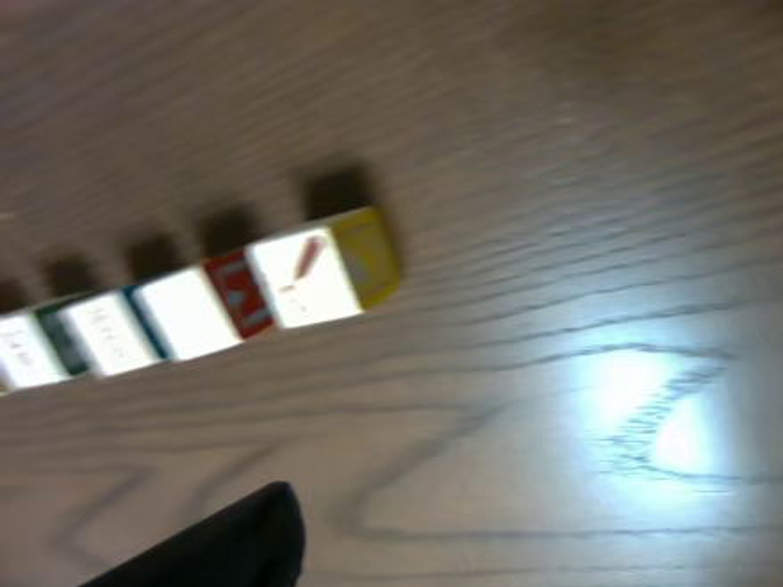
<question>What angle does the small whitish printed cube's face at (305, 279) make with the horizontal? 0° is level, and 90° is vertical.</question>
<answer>3°</answer>
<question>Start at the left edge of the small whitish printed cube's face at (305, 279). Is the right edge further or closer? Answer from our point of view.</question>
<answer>Closer</answer>
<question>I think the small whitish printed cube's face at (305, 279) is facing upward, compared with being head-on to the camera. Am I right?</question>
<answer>Nope</answer>
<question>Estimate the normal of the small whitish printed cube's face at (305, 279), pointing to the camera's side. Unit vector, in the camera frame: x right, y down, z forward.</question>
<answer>[-0.44, 0.31, -0.84]</answer>
